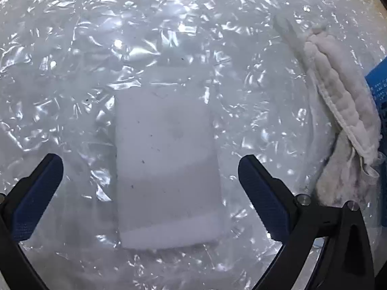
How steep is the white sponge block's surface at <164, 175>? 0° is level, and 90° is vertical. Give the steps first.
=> Normal (right, down, forward): [0.27, -0.13, -0.96]
Up: [0.25, -0.12, -0.96]
Result: 1°
